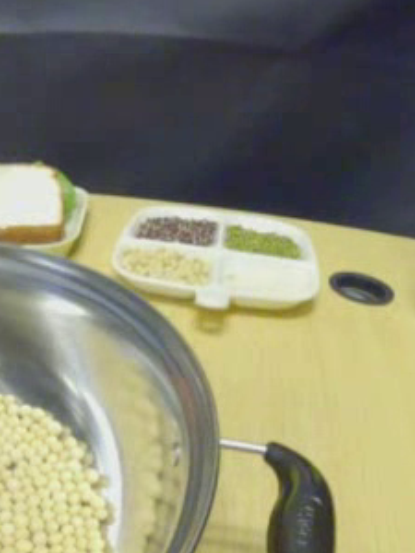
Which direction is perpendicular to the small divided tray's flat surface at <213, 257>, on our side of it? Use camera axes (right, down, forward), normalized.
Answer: (0.13, -0.87, -0.47)
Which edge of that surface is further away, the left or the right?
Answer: right
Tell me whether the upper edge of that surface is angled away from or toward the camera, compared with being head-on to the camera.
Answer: away
